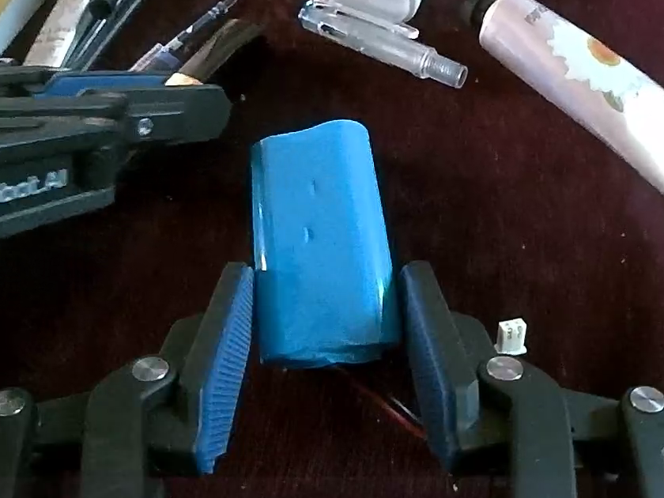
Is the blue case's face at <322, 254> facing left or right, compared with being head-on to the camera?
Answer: left
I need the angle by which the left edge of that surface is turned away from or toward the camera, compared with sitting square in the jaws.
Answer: away by 12°
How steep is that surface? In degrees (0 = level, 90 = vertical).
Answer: 2°
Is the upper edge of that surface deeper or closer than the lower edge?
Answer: deeper
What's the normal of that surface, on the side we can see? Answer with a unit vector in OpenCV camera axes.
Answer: [-0.20, -0.33, -0.92]
